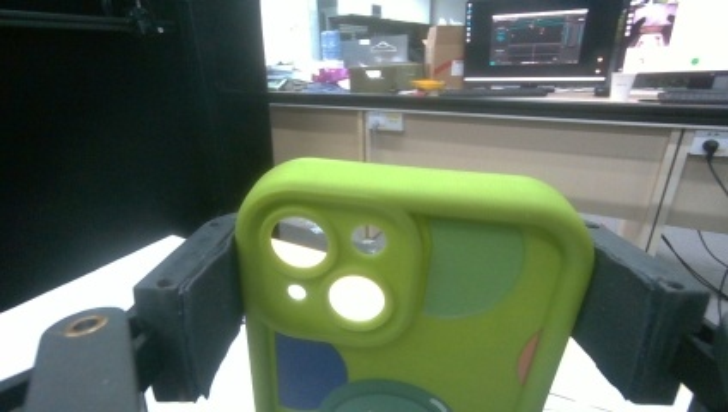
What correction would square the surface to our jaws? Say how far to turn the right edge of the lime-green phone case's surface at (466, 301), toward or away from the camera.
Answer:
turn it 5° away from the camera
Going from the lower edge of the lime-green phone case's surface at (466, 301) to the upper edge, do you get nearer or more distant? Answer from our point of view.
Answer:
nearer
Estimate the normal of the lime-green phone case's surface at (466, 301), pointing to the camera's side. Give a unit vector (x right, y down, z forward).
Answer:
x=-0.09, y=0.30, z=-0.95
